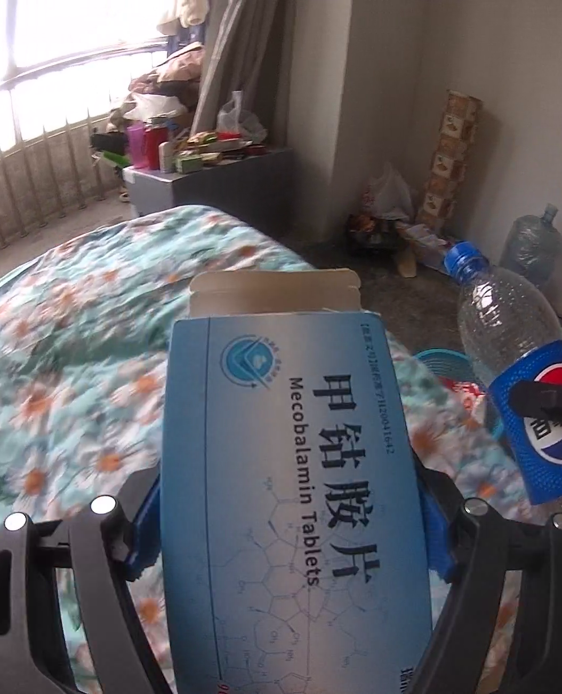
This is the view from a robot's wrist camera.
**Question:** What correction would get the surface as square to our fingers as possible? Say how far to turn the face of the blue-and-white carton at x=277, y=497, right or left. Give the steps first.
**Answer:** Normal (right, down, forward): x=0.03, y=-0.52, z=-0.86
Fingers: x=0.00, y=-0.23, z=0.97
Result: turn it 2 degrees left

